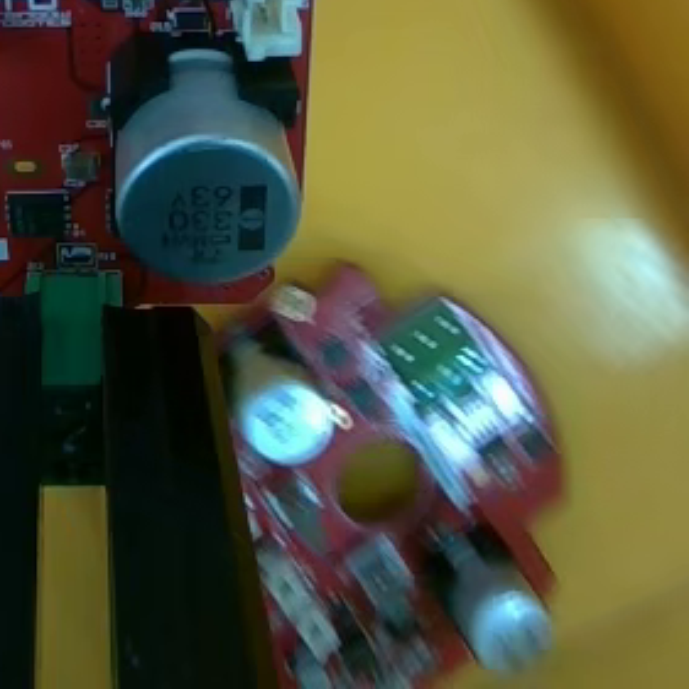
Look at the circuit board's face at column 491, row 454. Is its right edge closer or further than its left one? further
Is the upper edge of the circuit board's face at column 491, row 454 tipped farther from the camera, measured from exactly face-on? no
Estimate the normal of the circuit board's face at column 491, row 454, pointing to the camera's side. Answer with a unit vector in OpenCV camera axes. x=0.34, y=0.49, z=-0.81
